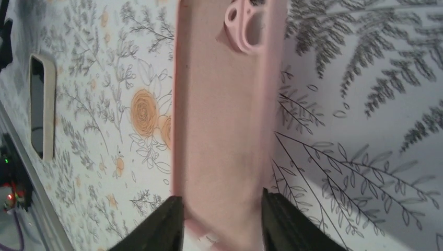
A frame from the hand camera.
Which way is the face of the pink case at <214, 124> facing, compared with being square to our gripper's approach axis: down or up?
Up
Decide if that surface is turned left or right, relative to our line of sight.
Left
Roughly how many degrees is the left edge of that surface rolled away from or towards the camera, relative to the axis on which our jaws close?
35° away from the camera
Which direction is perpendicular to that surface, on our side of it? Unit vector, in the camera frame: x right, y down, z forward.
(-0.61, 0.08, -0.79)
